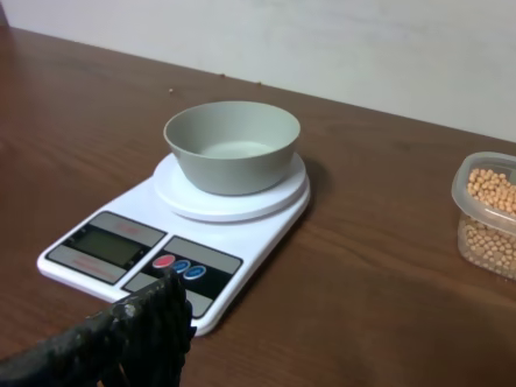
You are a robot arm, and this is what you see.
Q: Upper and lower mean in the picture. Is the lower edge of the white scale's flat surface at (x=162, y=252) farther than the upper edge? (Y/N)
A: N
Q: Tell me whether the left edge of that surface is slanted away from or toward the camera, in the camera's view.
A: Away
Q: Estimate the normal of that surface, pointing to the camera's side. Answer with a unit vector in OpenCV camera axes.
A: [-0.12, -0.76, -0.64]
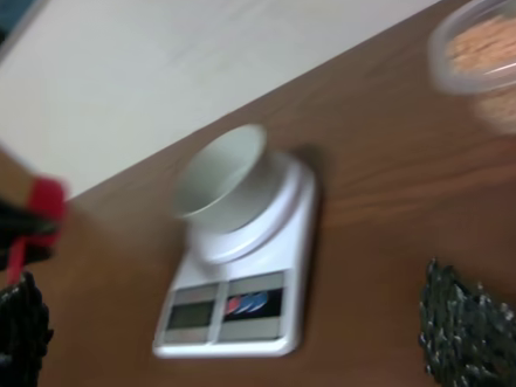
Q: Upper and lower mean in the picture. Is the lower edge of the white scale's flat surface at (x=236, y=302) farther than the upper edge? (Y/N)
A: N
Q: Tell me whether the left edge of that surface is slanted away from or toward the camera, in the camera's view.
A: Away
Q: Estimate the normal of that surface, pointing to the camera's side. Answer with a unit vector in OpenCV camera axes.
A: [-0.60, -0.56, -0.57]
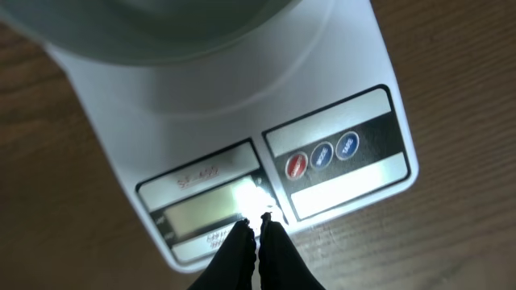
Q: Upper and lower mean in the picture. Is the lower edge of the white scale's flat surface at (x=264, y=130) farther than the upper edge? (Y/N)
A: Y
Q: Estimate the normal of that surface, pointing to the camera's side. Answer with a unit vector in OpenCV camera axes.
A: [0.04, 0.22, -0.97]
